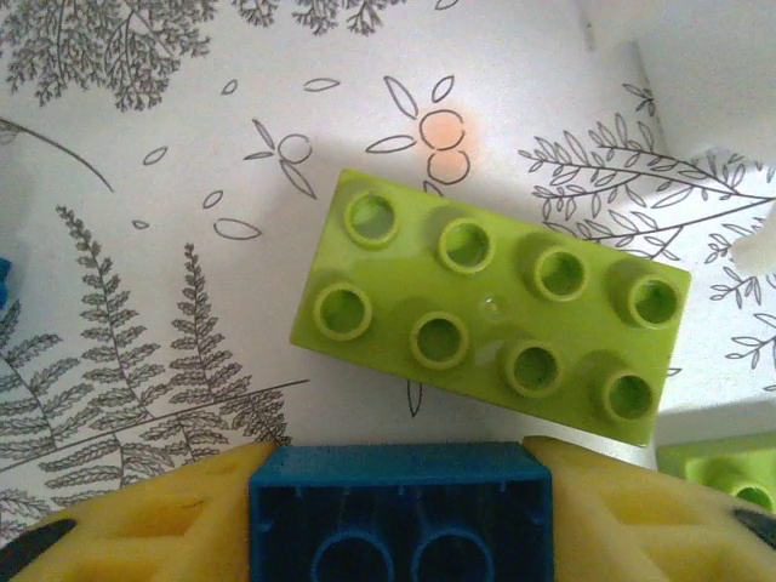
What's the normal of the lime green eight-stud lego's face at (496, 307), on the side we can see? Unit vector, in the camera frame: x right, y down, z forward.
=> [0.02, -0.03, -1.00]
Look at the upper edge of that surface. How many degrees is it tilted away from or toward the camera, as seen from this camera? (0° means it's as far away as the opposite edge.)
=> 0 degrees
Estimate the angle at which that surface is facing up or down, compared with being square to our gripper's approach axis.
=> 27 degrees up
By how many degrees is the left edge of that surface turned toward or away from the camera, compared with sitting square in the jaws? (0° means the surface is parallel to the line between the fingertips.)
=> 2 degrees toward the camera
